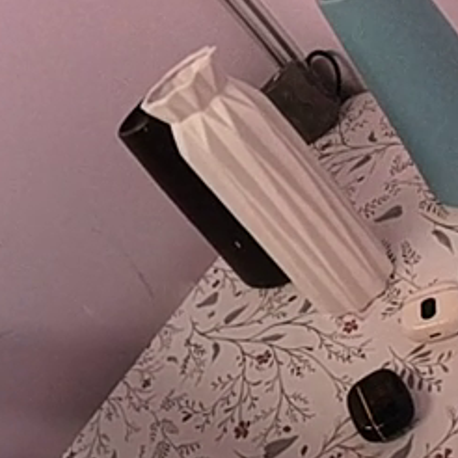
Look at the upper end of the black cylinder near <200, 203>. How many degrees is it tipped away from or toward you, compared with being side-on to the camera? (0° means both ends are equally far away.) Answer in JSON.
{"direction": "toward", "degrees": 22}
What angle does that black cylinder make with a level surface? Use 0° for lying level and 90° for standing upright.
86°
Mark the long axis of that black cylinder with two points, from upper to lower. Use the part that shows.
<125, 117> and <272, 292>
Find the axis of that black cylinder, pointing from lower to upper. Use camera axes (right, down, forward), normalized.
[-0.57, -0.71, -0.41]
